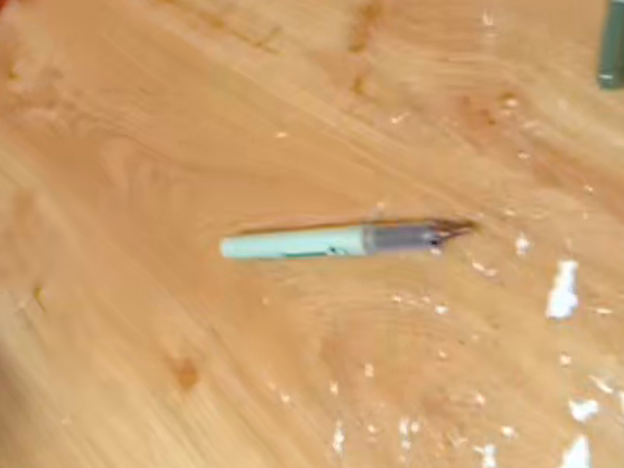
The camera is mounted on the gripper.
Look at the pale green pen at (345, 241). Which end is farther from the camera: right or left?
the left end
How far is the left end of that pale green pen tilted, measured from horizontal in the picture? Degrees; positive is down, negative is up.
3
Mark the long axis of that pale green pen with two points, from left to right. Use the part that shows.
(221, 248) and (472, 233)
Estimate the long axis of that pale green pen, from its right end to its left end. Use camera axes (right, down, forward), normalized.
x=-0.80, y=0.05, z=0.60
